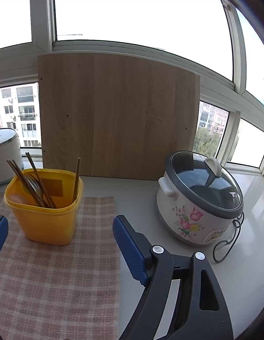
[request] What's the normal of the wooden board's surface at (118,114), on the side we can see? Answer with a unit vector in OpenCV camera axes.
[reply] (0.22, 0.43, -0.87)
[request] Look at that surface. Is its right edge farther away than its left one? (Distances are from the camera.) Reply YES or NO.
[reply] YES
